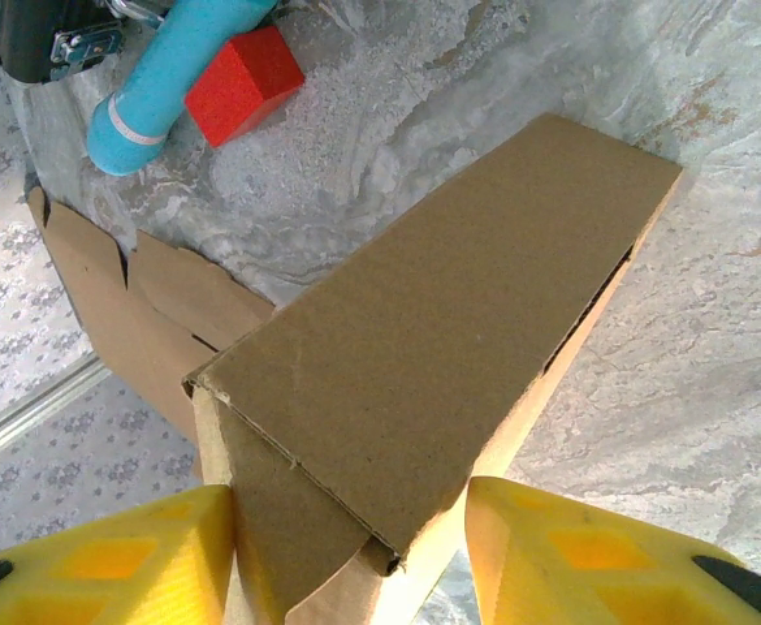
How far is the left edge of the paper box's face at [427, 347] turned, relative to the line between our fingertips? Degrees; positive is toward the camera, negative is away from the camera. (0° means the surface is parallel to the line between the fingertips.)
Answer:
5
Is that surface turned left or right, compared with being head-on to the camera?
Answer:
Right
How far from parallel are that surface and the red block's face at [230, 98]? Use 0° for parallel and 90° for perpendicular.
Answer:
89 degrees
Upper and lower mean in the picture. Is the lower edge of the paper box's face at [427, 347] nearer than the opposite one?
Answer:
Yes
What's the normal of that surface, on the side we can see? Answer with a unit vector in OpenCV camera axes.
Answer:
(0.12, -0.65, -0.75)
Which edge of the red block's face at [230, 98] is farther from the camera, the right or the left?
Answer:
Left
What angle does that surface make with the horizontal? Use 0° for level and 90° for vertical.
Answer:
1 degree
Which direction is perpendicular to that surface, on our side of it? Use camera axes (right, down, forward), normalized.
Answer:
(-0.57, 0.56, -0.59)
